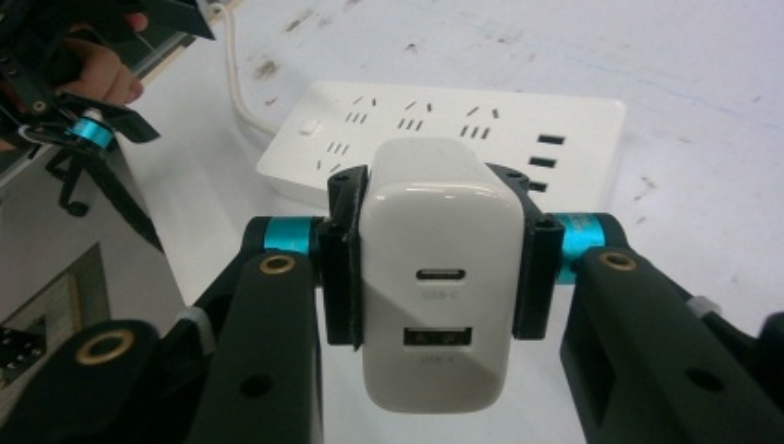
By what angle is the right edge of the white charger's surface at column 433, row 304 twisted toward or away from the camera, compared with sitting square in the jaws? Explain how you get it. Normal (right, down, forward): x=-0.02, y=0.31, z=-0.95
Line between the fingertips: x=1.00, y=0.01, z=0.01
Result: Toward by 2 degrees
